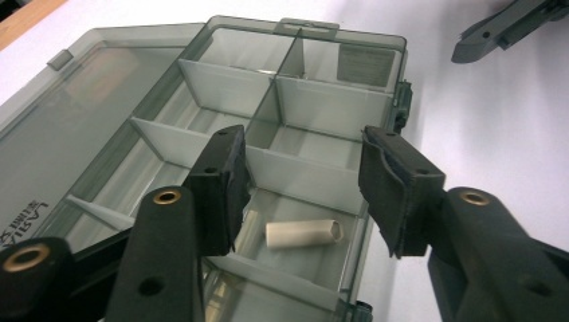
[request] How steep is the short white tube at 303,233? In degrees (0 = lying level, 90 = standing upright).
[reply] 1°
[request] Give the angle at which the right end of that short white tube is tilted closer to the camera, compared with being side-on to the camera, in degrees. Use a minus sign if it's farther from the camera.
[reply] 1
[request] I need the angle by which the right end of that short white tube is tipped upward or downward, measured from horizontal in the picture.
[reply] 4° upward
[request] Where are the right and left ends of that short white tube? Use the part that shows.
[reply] 342,231 and 266,236
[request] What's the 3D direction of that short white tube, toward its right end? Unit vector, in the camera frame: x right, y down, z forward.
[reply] x=1.00, y=-0.08, z=-0.06
